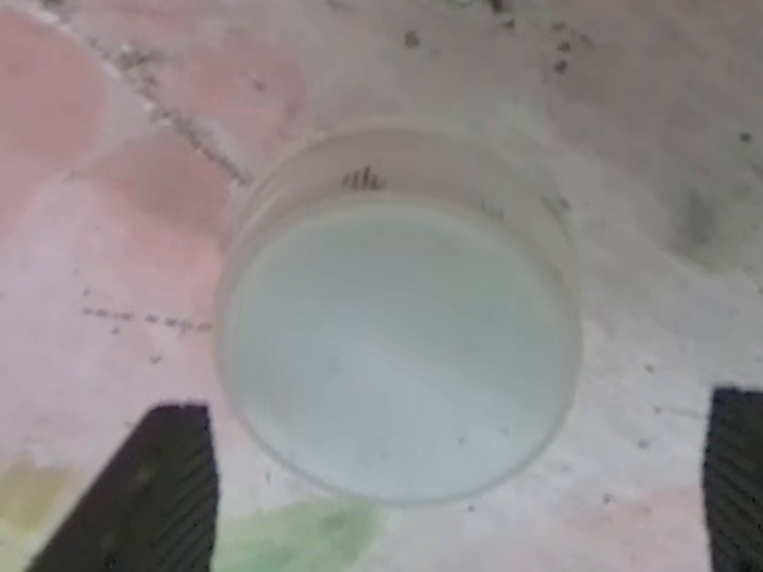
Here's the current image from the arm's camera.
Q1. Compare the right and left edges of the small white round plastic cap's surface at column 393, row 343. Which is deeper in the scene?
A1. the left edge

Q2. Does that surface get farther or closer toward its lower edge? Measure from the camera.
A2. farther

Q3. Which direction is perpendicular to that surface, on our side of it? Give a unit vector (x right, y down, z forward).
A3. x=-0.13, y=0.61, z=-0.78

